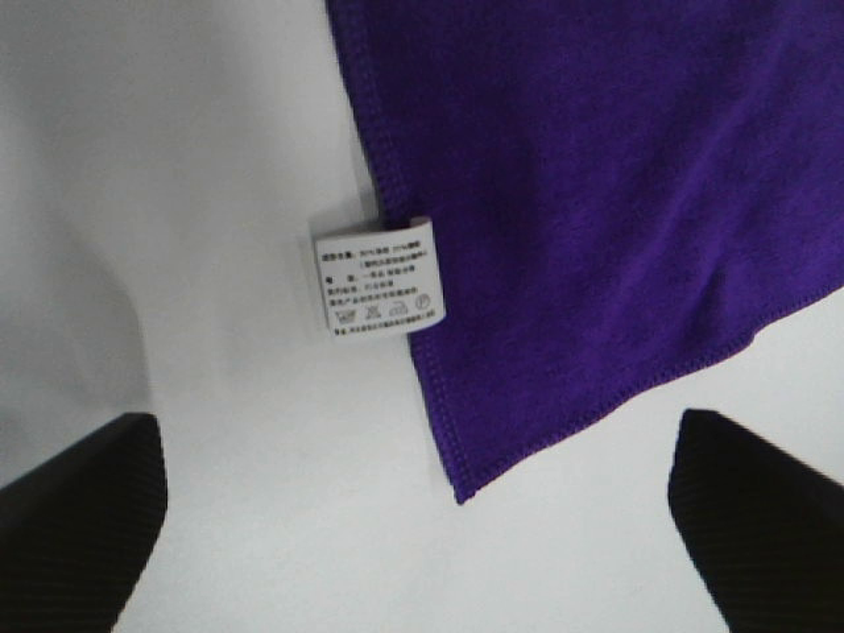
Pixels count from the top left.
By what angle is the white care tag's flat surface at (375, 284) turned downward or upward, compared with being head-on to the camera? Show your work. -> Normal (right, down, forward): x=0.19, y=0.39, z=-0.90
Result: 20 deg down
